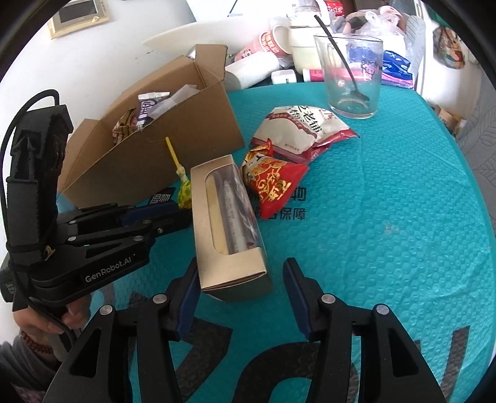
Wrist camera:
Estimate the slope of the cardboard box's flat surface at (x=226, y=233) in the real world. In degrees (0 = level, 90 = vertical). 5 degrees
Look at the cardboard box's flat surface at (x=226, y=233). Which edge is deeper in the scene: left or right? The left edge
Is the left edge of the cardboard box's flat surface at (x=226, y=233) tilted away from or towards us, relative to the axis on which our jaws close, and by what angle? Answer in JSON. {"direction": "away", "degrees": 12}
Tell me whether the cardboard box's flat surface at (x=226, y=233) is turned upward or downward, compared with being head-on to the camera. Up
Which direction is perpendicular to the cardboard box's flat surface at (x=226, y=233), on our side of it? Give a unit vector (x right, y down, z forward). [-0.19, -0.59, -0.78]
